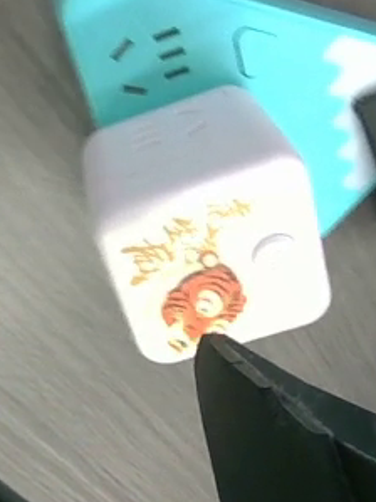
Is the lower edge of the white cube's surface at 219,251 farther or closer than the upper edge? Farther
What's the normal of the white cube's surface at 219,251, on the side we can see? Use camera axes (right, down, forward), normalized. x=0.16, y=0.44, z=-0.88
